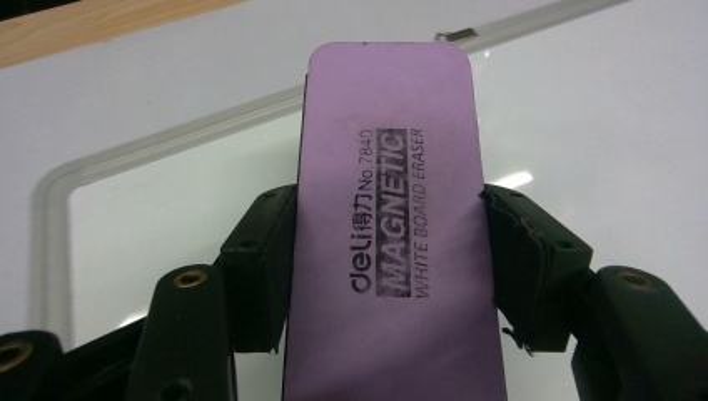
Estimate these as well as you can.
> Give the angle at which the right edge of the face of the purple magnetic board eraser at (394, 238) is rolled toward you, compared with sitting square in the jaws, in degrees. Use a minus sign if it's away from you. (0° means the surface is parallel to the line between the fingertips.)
1
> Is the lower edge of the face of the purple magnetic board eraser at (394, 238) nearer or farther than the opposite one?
Nearer
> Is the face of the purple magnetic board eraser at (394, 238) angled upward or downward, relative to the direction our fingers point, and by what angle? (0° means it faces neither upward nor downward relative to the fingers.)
Up by 36 degrees
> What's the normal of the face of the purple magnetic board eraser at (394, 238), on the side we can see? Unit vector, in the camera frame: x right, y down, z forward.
(-0.02, -0.33, -0.95)
